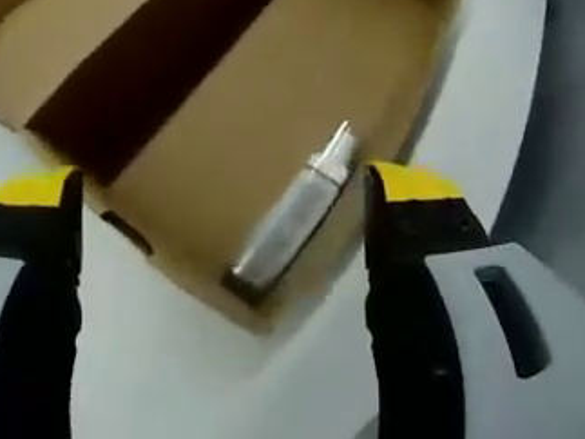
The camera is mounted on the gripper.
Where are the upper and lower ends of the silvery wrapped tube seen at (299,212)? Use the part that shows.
(355,125) and (236,294)
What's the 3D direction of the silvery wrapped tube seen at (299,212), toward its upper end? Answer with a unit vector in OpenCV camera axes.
[0.54, -0.81, 0.20]
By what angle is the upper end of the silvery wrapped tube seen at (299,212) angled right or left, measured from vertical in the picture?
35° right
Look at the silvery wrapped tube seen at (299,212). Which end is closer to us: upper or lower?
Lower
